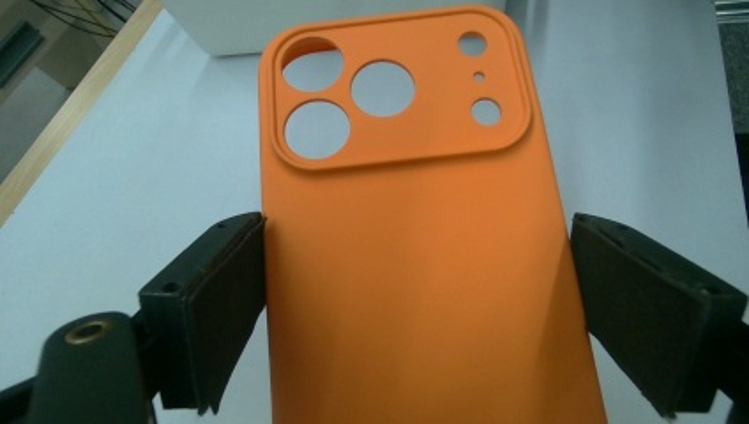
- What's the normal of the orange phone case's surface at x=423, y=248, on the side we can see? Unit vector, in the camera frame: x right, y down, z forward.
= x=-0.04, y=-0.20, z=-0.98
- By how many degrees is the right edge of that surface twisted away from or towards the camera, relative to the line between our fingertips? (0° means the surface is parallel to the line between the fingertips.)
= 2 degrees towards the camera
